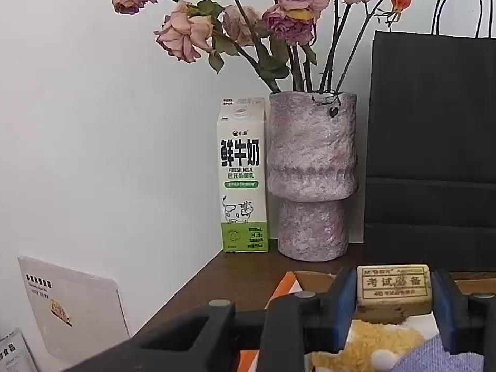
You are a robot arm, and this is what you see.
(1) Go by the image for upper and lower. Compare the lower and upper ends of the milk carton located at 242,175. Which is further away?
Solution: Lower
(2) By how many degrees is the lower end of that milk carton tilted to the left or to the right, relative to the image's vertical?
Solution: Right by 2°
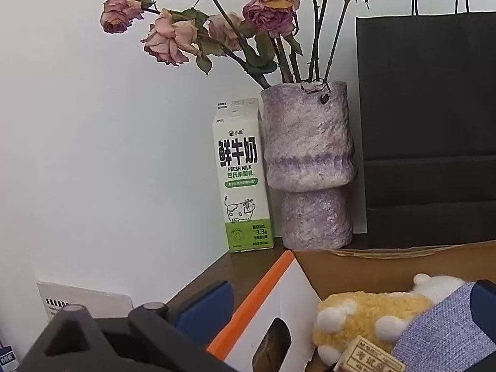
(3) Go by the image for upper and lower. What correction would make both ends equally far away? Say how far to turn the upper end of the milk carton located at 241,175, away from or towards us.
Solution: Turn it away from us by 5°
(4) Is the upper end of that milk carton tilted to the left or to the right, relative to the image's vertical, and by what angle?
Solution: Left by 7°
